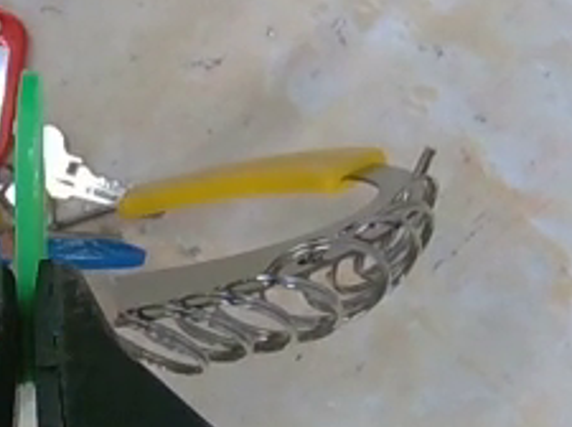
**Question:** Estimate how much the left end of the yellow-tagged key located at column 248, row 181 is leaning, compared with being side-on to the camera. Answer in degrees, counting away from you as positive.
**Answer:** -4

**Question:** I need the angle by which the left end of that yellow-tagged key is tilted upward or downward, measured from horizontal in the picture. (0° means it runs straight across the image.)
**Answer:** 9 deg downward

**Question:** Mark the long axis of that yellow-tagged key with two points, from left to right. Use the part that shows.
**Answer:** column 117, row 203 and column 385, row 158

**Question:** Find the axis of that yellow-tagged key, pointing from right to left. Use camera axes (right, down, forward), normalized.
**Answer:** (-0.98, 0.17, -0.09)

